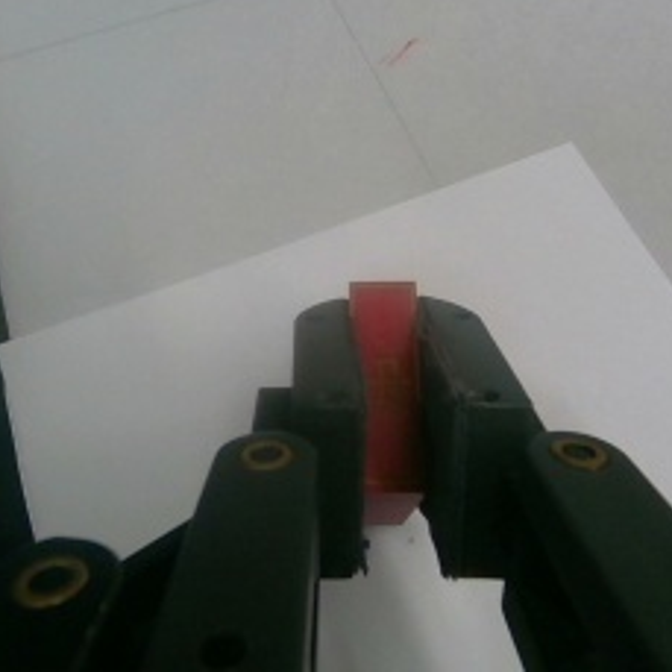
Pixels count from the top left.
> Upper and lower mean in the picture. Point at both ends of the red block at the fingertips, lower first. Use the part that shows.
column 395, row 524 and column 390, row 282
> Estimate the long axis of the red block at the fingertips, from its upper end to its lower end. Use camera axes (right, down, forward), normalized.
(-0.02, 0.89, -0.46)
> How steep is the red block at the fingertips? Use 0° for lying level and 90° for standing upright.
5°
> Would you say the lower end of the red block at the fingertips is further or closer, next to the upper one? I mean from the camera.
closer
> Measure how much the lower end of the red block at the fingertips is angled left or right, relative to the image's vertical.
1° right
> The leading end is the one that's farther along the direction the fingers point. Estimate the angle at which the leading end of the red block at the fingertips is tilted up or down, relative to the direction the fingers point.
43° up
